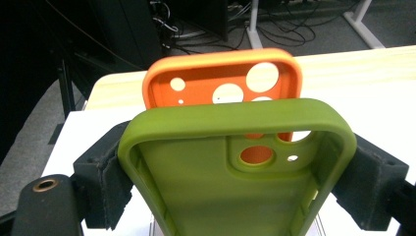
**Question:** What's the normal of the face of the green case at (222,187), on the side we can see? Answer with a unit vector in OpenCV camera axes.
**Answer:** (0.03, 0.59, -0.81)

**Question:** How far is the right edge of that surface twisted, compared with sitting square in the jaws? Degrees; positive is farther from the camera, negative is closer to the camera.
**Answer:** 1

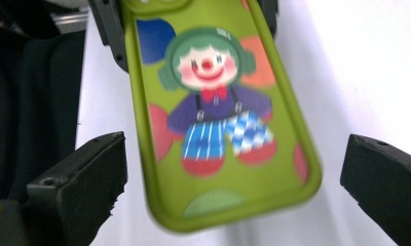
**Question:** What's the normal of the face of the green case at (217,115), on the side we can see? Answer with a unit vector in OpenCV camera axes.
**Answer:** (-0.05, -0.29, -0.96)

